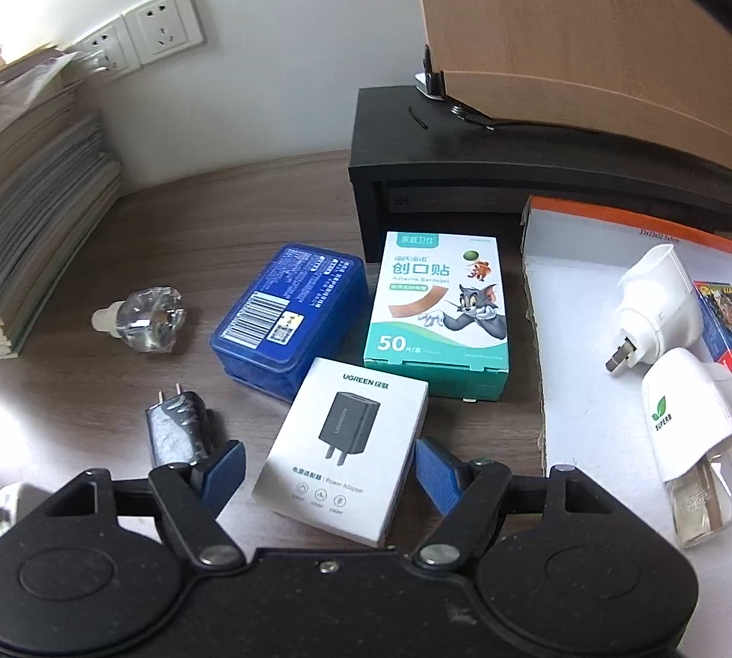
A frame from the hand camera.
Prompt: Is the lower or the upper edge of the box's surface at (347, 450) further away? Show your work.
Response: Normal (right, down, forward): x=-0.10, y=-0.63, z=-0.77
Result: upper

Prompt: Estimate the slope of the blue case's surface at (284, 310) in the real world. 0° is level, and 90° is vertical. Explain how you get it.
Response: Normal (right, down, forward): x=-0.09, y=-0.61, z=-0.79
Up: x=-0.11, y=-0.63, z=-0.77
Result: 2 deg

